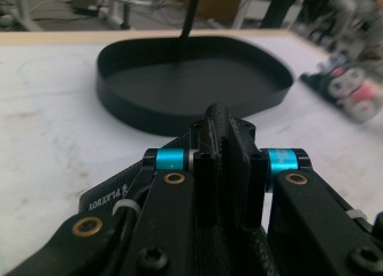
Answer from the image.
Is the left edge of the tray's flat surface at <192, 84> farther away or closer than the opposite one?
closer
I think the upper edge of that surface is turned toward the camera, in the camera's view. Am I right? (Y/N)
N
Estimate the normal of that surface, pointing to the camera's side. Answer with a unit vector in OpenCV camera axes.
(0.27, -0.69, -0.67)
